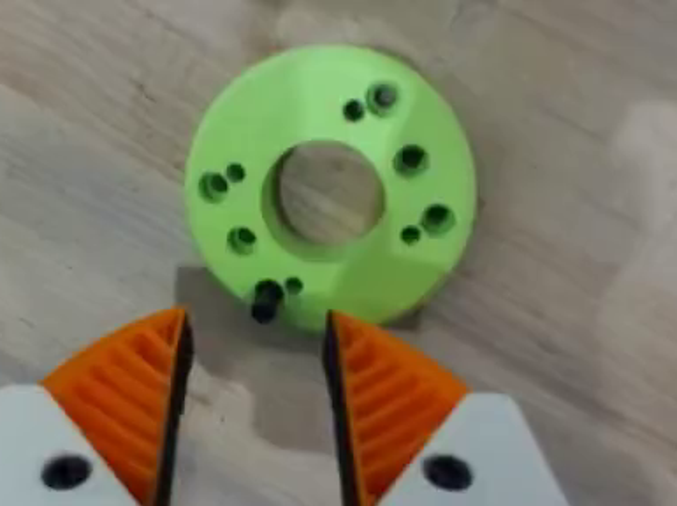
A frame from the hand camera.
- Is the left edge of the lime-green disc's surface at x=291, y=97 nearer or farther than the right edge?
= Farther
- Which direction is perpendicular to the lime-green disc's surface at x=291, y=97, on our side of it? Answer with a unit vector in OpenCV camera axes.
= (-0.08, 0.30, -0.95)
